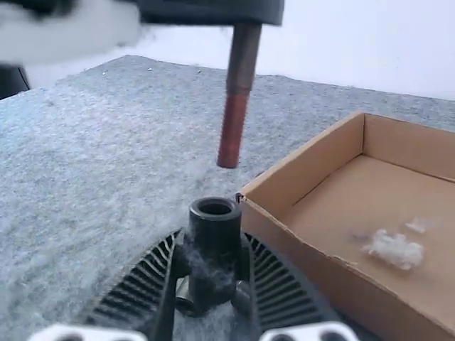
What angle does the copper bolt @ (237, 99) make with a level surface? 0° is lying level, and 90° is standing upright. 67 degrees
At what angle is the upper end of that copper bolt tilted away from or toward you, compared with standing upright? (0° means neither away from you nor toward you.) Away by 18 degrees
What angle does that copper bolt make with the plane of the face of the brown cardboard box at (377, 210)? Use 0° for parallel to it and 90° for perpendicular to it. 66 degrees
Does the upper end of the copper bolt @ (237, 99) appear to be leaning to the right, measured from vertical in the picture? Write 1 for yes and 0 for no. 1
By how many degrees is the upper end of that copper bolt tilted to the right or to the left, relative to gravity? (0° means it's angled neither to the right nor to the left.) Right by 15 degrees
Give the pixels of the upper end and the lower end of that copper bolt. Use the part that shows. (247, 22) and (227, 168)
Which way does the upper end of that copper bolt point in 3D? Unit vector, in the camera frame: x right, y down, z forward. [0.13, -0.95, -0.30]
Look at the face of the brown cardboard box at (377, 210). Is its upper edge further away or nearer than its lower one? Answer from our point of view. Further away
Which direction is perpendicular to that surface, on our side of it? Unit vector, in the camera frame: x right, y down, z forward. [-0.10, -0.80, -0.60]
